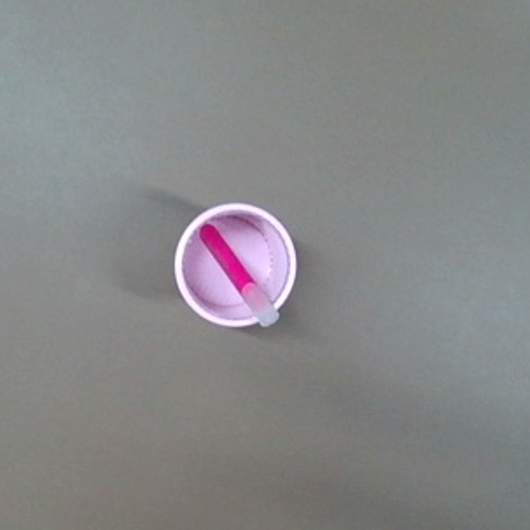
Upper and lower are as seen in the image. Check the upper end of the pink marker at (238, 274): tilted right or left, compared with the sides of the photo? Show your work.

Ends: upper (202, 225); lower (273, 323)
Result: left

